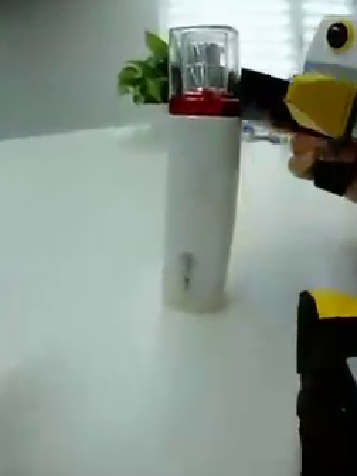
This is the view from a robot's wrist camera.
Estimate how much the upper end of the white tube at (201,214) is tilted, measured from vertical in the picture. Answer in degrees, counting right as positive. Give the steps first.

Ends: upper (204,116); lower (192,312)
Result: 4

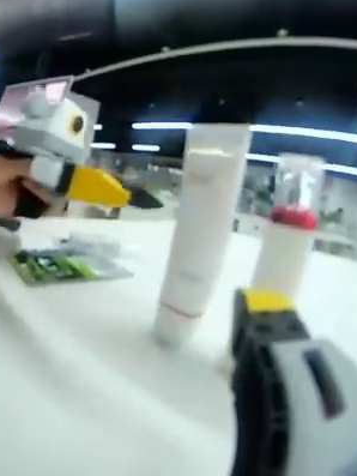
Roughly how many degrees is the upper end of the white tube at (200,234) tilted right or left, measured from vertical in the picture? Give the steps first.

Ends: upper (218,120); lower (168,345)
Result: right by 13 deg

